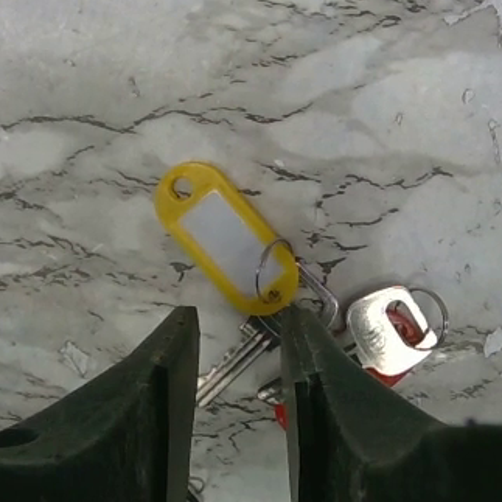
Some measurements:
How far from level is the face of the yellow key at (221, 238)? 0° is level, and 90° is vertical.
3°.
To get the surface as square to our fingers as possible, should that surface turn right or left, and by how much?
Turn it 9° right.
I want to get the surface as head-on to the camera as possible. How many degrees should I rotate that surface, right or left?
Turn it 10° right.
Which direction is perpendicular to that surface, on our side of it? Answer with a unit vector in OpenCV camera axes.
[-0.13, 0.18, -0.98]
